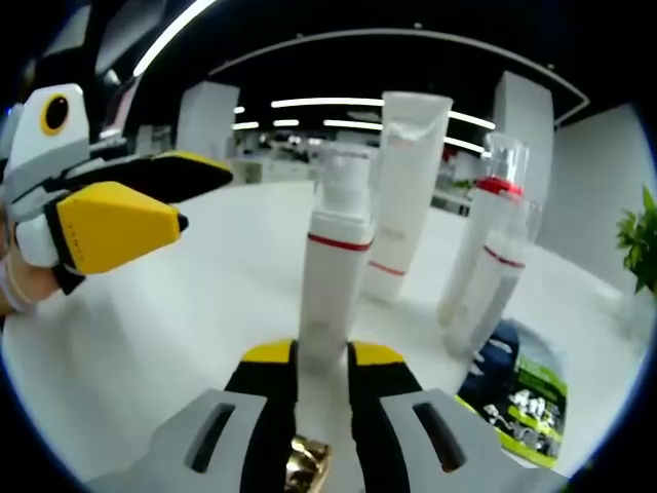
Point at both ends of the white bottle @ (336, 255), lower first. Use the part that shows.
(317, 365) and (352, 144)
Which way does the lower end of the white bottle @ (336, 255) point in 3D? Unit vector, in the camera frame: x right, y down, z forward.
(-0.13, 0.94, 0.32)
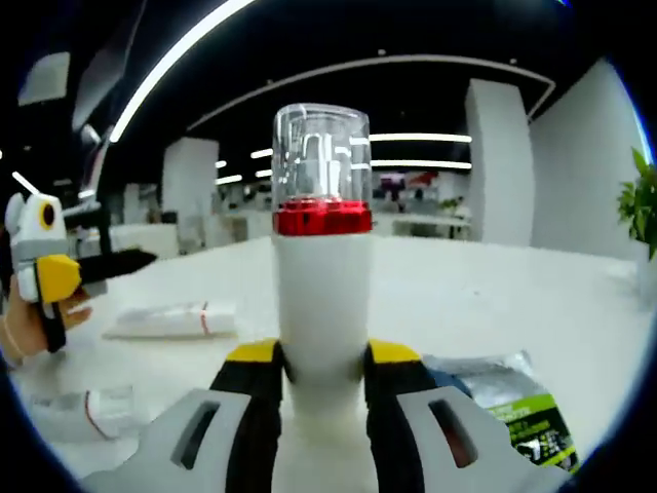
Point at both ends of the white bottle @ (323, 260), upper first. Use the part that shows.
(321, 103) and (326, 416)
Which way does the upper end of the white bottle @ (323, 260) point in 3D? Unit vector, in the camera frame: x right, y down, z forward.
(-0.01, -0.99, -0.14)
